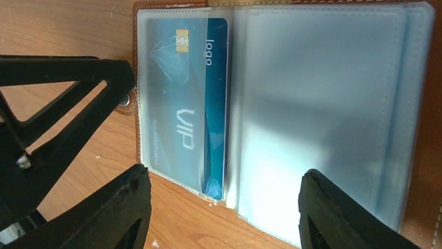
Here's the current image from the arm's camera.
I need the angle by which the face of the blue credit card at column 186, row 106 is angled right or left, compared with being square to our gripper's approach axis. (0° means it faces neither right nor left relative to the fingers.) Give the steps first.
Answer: Normal (right, down, forward): x=-0.63, y=0.24, z=-0.74
Fingers: x=0.02, y=-0.59, z=0.81
Result: left by 39°
